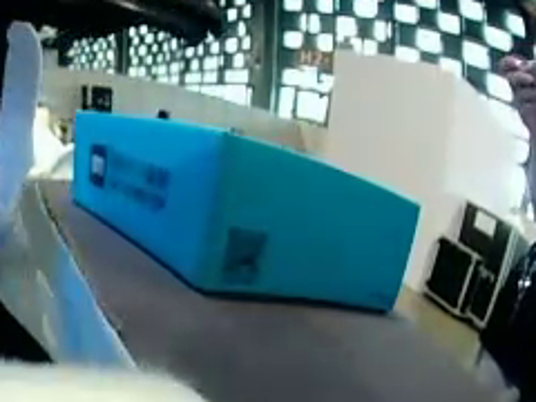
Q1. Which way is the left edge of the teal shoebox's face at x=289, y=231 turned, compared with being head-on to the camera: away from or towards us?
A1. Towards

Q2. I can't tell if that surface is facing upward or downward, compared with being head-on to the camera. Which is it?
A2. Down

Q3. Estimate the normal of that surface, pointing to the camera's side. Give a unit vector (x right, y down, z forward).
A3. x=0.62, y=0.23, z=-0.75

